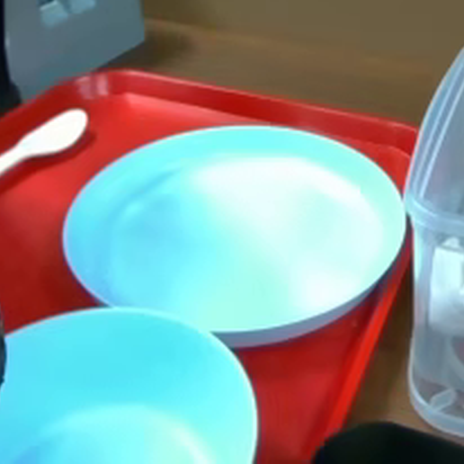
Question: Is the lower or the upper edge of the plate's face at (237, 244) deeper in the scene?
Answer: upper

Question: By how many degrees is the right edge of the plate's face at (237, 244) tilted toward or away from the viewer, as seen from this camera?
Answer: toward by 5°

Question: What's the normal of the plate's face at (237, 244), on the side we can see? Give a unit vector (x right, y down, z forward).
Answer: x=-0.05, y=-0.78, z=-0.62

